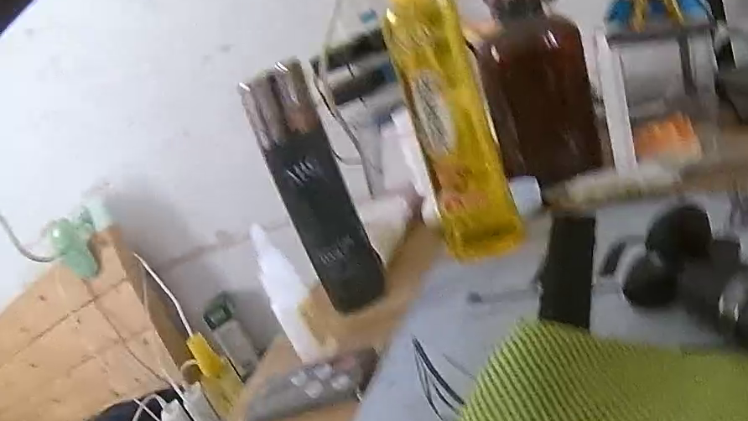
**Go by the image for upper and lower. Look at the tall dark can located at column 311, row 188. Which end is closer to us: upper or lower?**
the upper end

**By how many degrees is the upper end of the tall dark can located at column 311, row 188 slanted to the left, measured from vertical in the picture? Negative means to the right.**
24

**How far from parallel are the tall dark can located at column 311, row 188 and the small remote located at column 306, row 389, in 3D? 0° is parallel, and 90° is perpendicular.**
89°

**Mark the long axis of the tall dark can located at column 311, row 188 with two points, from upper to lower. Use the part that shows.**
column 264, row 72 and column 366, row 305

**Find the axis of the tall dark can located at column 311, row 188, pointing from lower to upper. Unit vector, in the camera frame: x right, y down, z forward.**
x=-0.41, y=-0.87, z=-0.27

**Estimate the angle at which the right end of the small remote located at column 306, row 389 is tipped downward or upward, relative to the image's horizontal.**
upward by 21°

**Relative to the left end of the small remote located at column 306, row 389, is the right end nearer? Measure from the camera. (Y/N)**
Y

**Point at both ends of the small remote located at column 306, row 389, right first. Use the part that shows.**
column 380, row 362 and column 234, row 419

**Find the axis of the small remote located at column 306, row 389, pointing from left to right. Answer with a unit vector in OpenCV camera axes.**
x=0.90, y=-0.30, z=-0.32

